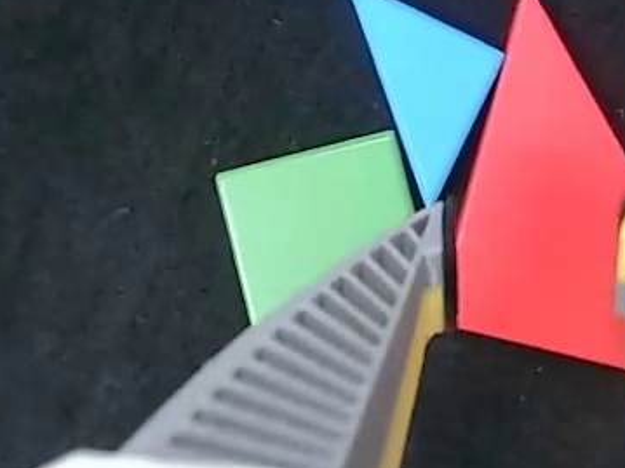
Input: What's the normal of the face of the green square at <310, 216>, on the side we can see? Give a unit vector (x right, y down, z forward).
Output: [-0.17, 0.14, -0.98]
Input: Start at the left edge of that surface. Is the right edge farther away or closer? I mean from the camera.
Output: closer
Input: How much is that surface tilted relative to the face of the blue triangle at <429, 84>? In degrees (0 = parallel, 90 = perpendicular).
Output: 2 degrees
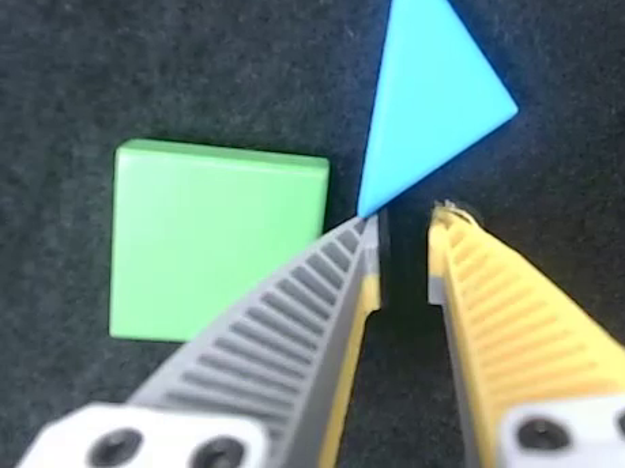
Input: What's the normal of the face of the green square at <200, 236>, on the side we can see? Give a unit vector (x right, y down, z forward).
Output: [-0.08, 0.39, -0.92]
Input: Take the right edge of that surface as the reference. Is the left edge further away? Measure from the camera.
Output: yes
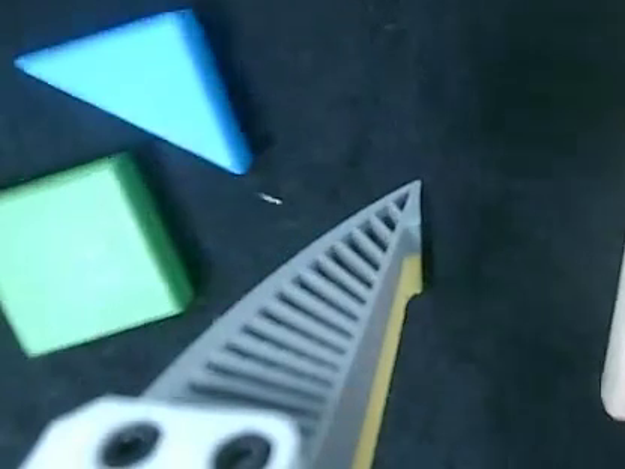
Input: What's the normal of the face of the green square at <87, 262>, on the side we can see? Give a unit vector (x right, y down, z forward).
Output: [-0.24, 0.40, -0.89]
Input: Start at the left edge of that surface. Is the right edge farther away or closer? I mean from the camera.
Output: closer
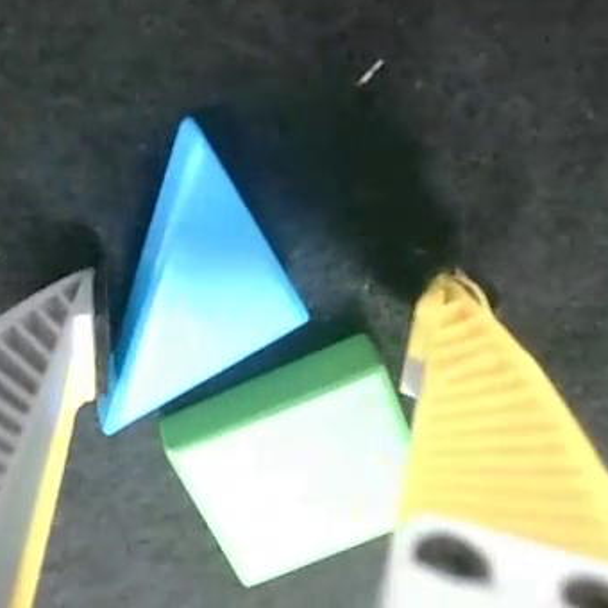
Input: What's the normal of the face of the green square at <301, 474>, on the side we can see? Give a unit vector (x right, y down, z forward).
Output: [0.28, 0.55, -0.79]
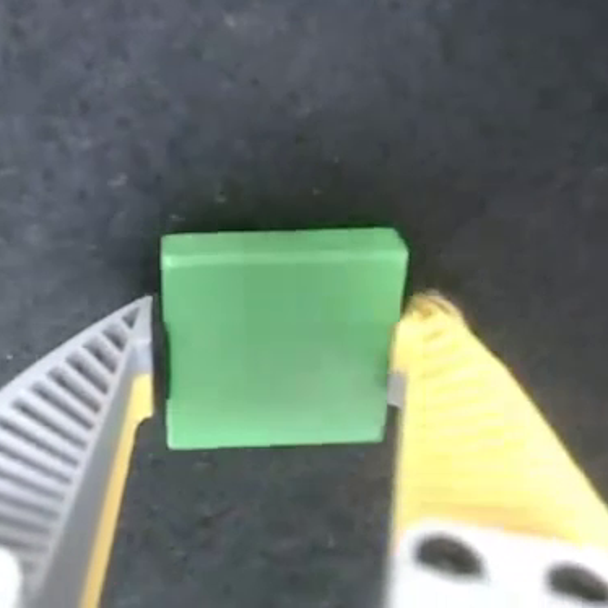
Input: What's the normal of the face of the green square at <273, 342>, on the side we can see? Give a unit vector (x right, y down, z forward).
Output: [0.11, 0.58, -0.81]
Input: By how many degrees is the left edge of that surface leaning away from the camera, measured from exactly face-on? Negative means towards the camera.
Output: -6
